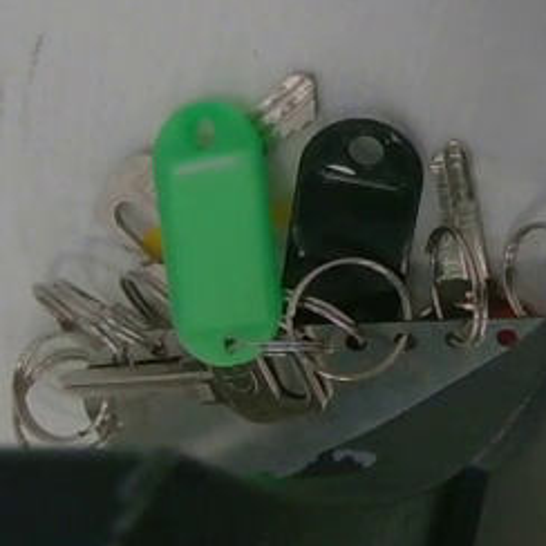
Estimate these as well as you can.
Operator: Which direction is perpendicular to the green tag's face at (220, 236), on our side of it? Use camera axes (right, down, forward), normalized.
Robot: (-0.43, 0.14, -0.89)
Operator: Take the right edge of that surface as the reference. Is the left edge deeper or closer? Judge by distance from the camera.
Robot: deeper
